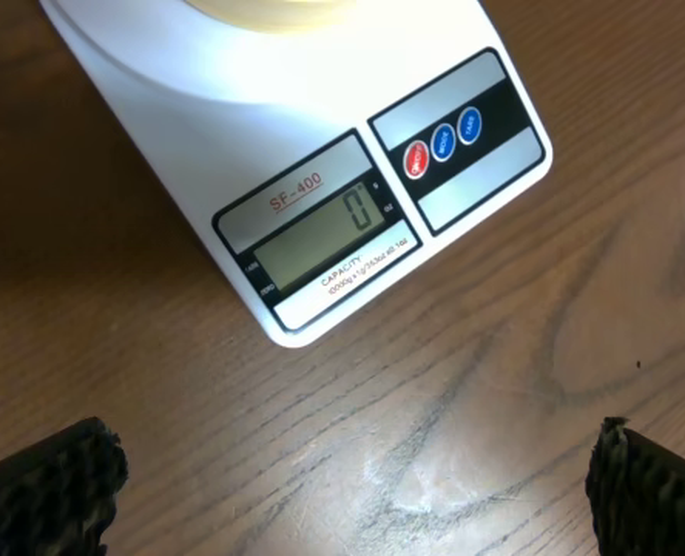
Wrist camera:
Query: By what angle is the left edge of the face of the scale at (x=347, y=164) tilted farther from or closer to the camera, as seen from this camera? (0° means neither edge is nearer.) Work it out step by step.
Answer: Normal (right, down, forward): (0.25, 0.06, -0.97)
Result: Closer to the camera by 15°.
